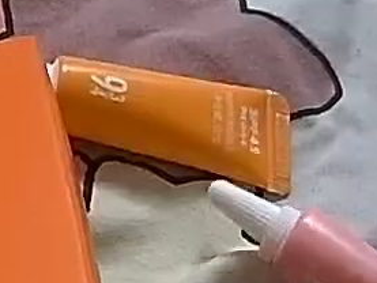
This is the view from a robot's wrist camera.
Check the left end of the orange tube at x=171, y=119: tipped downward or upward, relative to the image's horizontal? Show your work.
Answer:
Ends: left x=42, y=91; right x=299, y=148
Result: up
